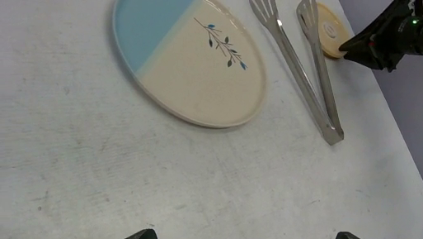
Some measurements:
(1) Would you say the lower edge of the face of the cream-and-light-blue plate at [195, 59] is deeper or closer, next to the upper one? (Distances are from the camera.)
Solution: closer
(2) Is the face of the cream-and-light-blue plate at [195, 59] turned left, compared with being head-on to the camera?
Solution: no
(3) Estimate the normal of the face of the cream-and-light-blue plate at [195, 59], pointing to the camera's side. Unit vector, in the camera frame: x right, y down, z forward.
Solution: (0.47, -0.46, -0.75)
